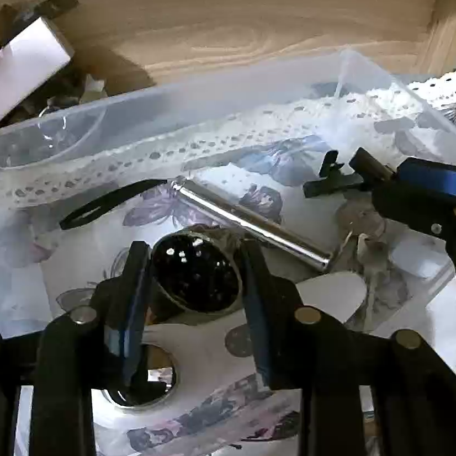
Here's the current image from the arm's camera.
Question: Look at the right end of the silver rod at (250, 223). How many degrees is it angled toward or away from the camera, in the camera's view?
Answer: Toward by 14°.

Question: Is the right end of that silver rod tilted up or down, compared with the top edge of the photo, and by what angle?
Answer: Down by 27°.

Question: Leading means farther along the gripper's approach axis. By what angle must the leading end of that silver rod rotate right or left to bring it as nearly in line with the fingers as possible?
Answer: Turn it right by 57°.

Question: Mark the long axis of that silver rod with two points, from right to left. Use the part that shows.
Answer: (330, 263) and (170, 182)

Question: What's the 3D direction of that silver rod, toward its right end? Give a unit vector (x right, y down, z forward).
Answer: x=0.85, y=0.45, z=-0.28

